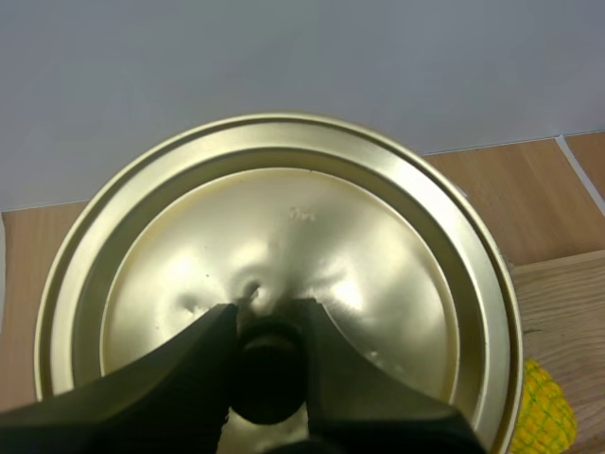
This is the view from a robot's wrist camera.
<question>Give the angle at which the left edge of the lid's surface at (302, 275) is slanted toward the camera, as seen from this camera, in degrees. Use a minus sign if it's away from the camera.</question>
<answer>-2</answer>
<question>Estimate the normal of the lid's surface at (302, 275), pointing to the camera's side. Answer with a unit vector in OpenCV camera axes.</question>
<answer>x=-0.03, y=-0.08, z=-1.00</answer>
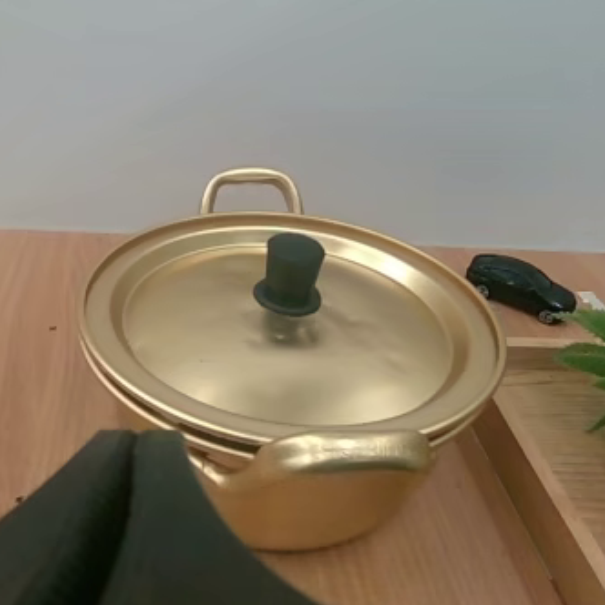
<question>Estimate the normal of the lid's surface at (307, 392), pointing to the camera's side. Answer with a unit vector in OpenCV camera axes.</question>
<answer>x=0.12, y=-0.86, z=-0.50</answer>
